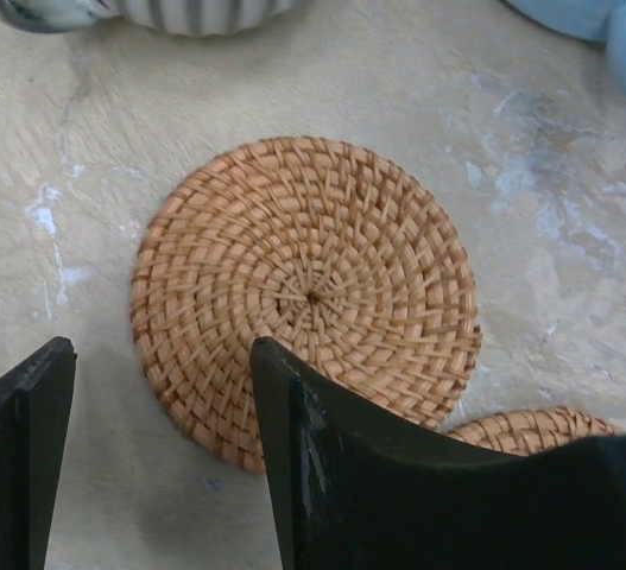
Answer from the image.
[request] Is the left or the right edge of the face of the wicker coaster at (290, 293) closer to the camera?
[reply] Left.
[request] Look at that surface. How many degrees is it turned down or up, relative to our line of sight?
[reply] 9° up.
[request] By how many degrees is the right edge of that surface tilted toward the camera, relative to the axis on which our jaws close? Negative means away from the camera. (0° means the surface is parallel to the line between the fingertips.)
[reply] 1
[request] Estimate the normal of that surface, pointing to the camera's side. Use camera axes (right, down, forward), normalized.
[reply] x=0.25, y=-0.17, z=-0.95
